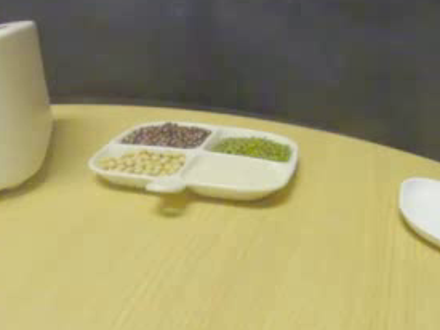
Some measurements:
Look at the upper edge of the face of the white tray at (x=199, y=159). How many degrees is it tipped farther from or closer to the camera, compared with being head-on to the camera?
66 deg farther from the camera.

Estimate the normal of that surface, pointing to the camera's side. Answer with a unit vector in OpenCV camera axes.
x=0.09, y=-0.90, z=-0.42

